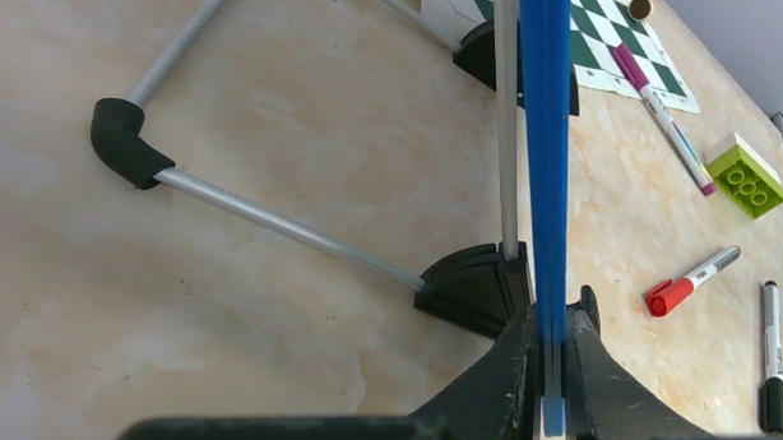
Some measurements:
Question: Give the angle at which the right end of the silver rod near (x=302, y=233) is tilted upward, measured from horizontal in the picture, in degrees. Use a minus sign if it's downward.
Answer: -23

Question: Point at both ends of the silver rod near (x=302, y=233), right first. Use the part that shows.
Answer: (x=423, y=285) and (x=157, y=171)

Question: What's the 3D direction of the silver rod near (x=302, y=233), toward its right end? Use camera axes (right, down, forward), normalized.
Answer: (0.87, 0.43, 0.24)

